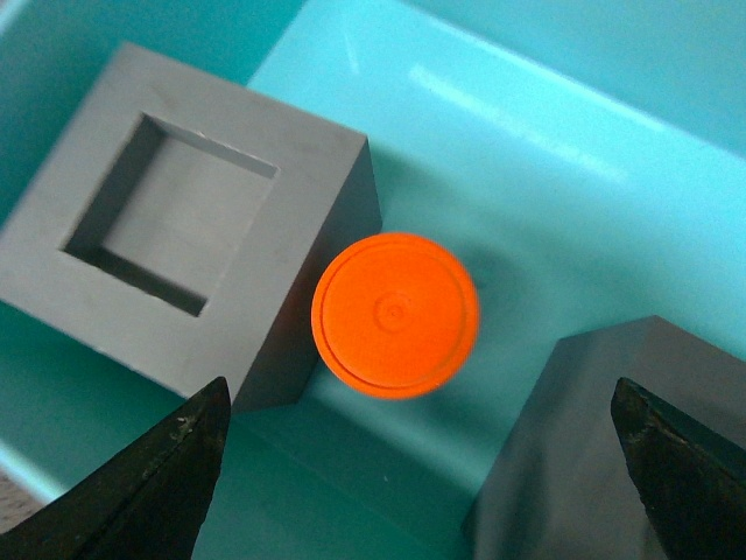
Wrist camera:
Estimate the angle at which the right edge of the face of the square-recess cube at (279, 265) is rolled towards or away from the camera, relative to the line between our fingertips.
towards the camera by 4 deg
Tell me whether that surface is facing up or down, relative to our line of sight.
up
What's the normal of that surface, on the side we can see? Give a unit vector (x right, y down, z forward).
x=-0.07, y=-0.22, z=-0.97
